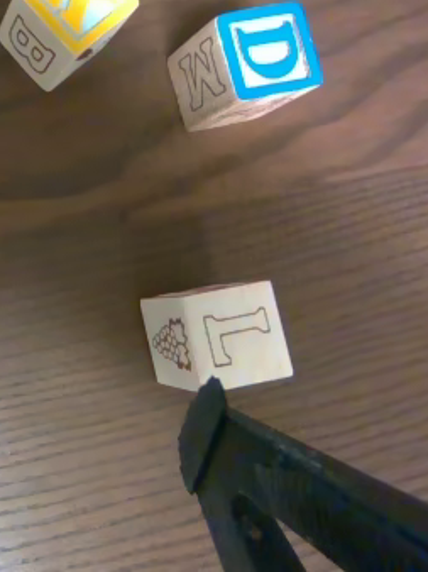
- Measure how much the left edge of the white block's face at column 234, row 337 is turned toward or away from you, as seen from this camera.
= Toward by 33 degrees.
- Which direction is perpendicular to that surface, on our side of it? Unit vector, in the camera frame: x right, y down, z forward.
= (0.52, -0.07, -0.85)
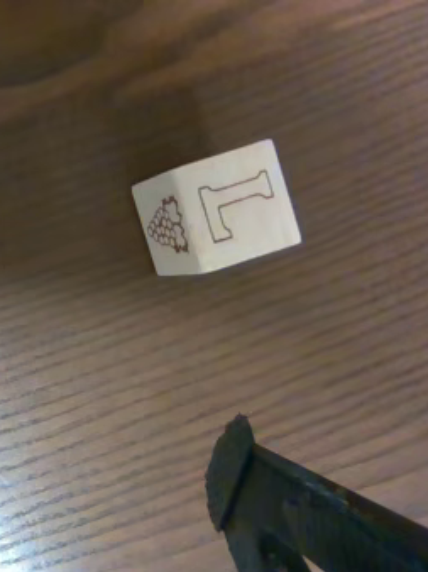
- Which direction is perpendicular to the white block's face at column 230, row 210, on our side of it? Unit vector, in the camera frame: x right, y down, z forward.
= (0.48, -0.01, -0.87)
